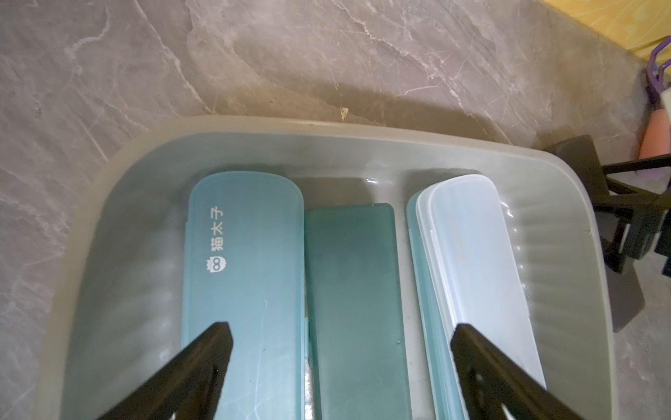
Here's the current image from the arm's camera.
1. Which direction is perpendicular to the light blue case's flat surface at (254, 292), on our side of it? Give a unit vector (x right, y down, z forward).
x=0.29, y=-0.06, z=-0.96
